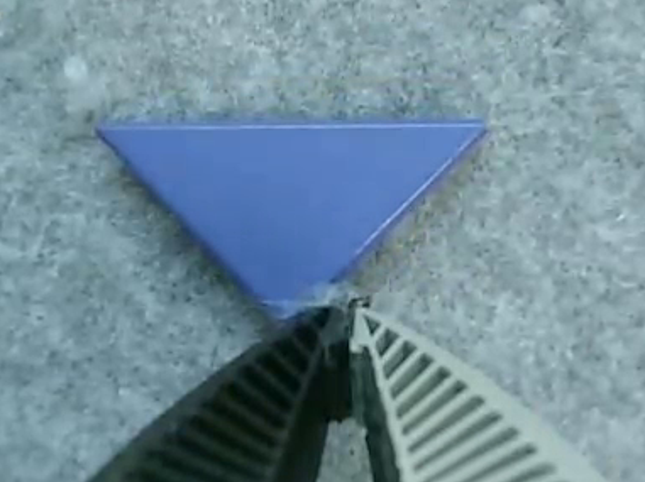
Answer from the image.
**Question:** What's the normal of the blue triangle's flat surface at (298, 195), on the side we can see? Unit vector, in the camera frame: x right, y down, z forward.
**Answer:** x=-0.11, y=0.00, z=-0.99

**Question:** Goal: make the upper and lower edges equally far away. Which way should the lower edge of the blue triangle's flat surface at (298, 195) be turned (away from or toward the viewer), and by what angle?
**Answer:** turn it away from the viewer by 3°

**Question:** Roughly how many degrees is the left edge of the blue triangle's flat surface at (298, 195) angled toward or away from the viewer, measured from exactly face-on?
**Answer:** away from the viewer by 8°

